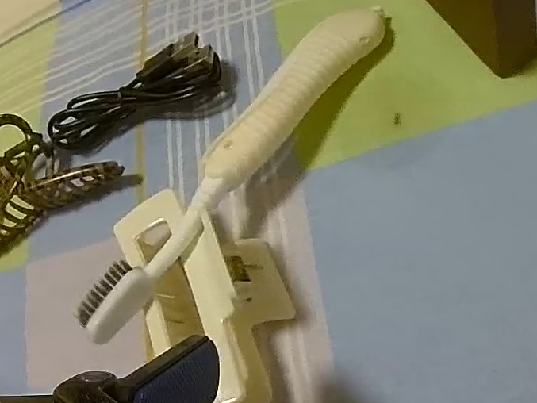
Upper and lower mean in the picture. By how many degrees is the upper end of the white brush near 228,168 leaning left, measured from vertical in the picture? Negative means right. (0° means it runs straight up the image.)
-39

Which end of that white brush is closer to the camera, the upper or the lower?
the lower end

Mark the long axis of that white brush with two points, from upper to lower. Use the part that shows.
370,2 and 98,343

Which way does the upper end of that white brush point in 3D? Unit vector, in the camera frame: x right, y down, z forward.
(0.58, -0.76, 0.30)

